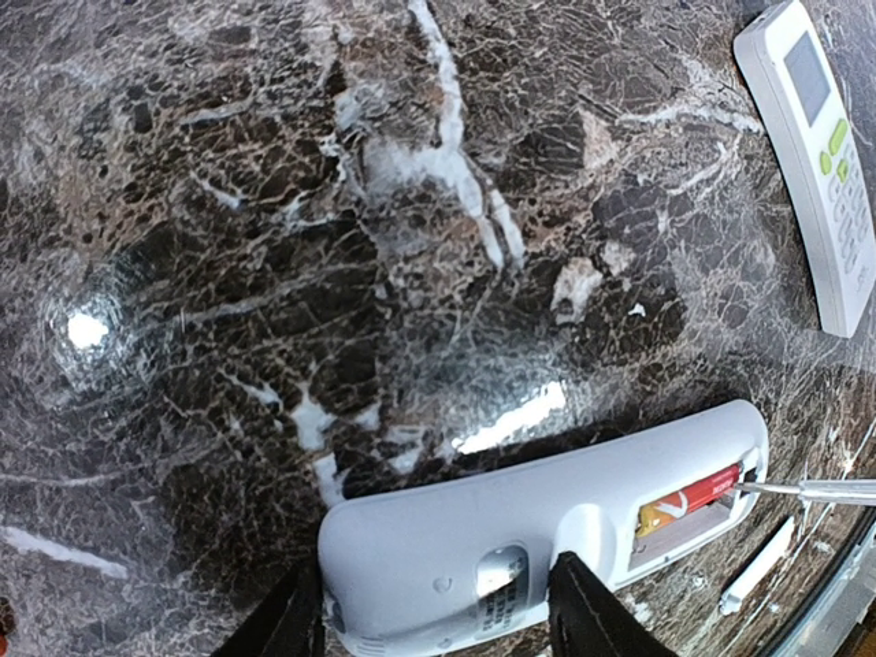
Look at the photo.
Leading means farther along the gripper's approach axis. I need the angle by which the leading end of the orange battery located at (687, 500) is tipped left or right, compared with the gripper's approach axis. Right by 71°
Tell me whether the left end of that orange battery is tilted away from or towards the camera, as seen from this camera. Towards
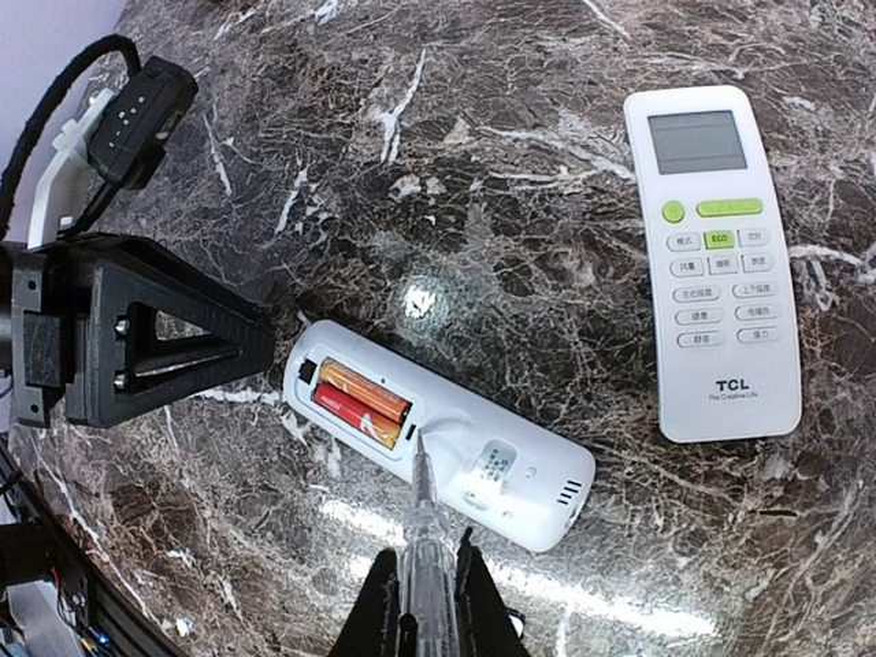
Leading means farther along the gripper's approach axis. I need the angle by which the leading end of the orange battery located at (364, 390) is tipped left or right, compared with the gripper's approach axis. Left by 57°
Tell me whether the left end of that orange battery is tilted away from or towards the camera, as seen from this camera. Away
